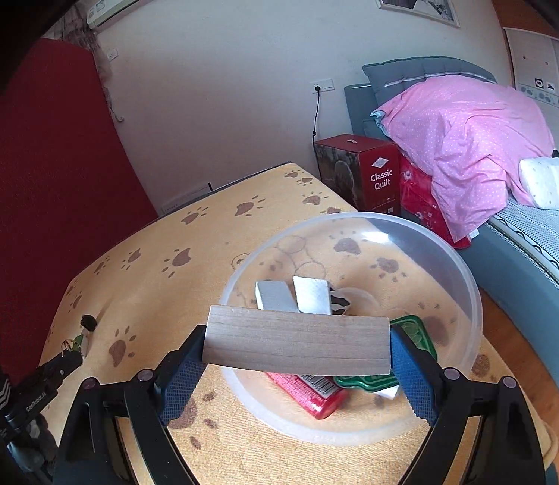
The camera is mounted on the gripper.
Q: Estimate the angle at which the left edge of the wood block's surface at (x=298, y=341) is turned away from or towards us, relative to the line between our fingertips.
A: towards by 1°
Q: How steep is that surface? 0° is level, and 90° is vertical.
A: 24°
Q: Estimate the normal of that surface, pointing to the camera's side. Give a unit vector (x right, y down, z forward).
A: x=-0.05, y=-0.53, z=-0.85
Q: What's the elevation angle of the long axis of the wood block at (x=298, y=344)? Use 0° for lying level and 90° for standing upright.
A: 16°
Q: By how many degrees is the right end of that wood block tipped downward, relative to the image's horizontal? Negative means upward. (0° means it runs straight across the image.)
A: 5
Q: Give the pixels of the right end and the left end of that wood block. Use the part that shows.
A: (x=391, y=348) and (x=205, y=331)
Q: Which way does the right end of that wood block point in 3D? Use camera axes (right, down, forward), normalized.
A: x=0.99, y=0.08, z=-0.12
